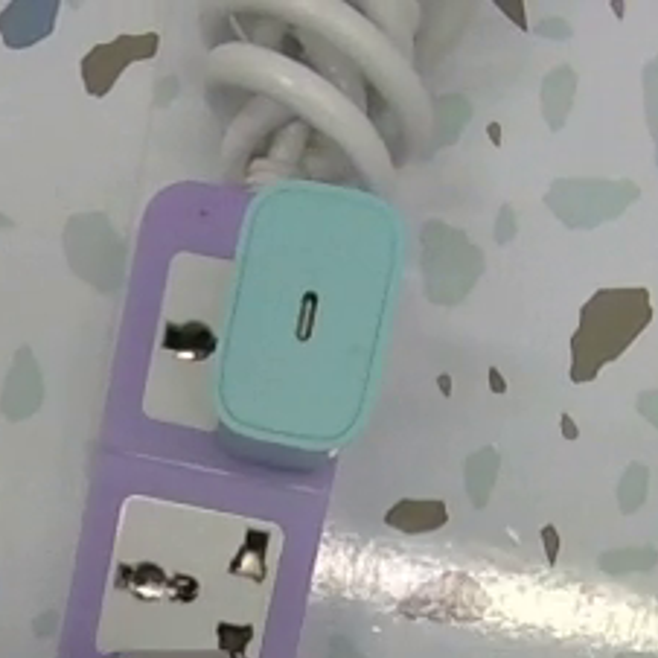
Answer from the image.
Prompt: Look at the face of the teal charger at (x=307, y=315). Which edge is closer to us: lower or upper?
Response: Lower.

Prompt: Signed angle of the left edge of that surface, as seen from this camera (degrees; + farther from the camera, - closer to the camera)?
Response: -3

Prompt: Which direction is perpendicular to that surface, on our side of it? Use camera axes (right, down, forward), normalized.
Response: x=0.07, y=-0.20, z=-0.98

